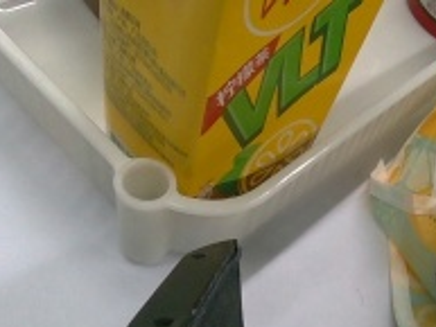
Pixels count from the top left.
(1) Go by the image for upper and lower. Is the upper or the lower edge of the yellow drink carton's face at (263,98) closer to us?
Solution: Upper.
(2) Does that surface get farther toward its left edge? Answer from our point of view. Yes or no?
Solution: No.
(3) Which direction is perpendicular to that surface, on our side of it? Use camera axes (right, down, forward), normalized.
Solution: x=0.63, y=0.66, z=-0.42
